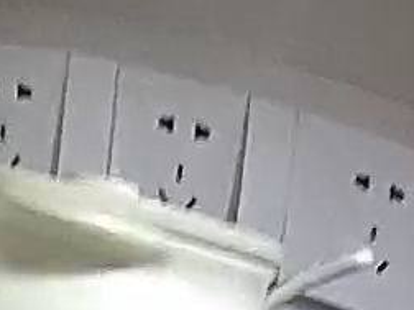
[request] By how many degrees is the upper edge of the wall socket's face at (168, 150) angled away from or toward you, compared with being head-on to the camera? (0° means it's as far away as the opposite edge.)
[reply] away from me by 6°
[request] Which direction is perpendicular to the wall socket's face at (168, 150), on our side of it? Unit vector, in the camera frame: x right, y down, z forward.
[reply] [0.02, -0.11, -0.99]
